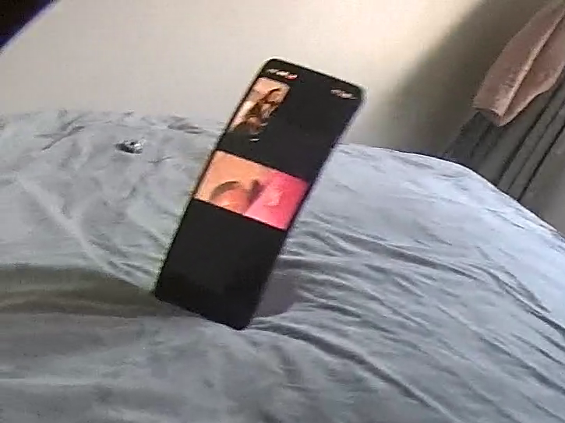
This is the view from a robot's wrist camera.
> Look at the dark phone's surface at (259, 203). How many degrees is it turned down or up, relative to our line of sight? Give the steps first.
Normal (right, down, forward): (-0.21, -0.07, -0.98)
Result: up by 5°
